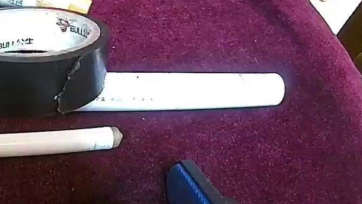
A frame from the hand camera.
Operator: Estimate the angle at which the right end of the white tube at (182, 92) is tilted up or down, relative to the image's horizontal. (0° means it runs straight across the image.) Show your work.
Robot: Ends: right (285, 89); left (77, 93)
Result: 1 degree up.
